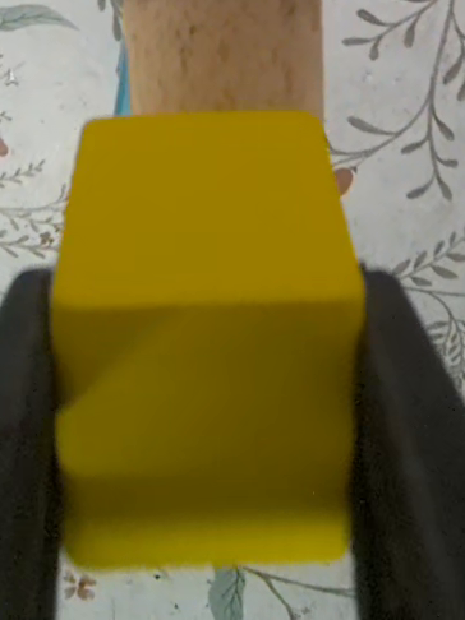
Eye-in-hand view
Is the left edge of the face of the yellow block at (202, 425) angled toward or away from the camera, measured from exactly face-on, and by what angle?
toward the camera by 1°
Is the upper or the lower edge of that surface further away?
the lower edge
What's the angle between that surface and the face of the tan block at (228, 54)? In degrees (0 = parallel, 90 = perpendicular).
3°
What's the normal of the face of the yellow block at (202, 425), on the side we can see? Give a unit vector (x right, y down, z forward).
x=0.04, y=0.60, z=-0.80
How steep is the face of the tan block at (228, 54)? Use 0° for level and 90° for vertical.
2°
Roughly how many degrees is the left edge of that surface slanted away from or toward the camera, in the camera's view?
0°
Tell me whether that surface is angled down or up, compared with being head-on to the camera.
down
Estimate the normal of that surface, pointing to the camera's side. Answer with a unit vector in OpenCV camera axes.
x=0.00, y=0.62, z=-0.79
